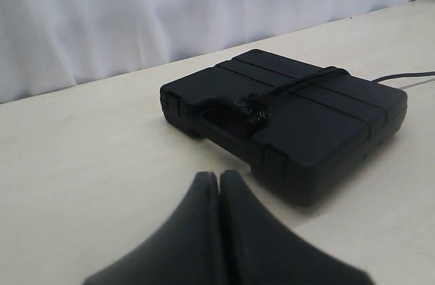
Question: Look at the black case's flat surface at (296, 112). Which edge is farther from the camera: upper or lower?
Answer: the upper edge

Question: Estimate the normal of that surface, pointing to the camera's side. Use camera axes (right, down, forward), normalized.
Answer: x=-0.08, y=-0.80, z=-0.59

